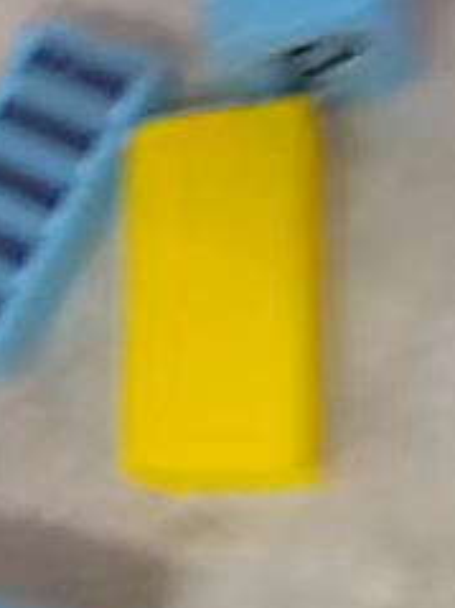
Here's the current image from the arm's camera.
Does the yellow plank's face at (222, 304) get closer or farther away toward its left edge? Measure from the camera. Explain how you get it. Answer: Normal (right, down, forward): [-0.25, -0.34, -0.91]
Result: farther away
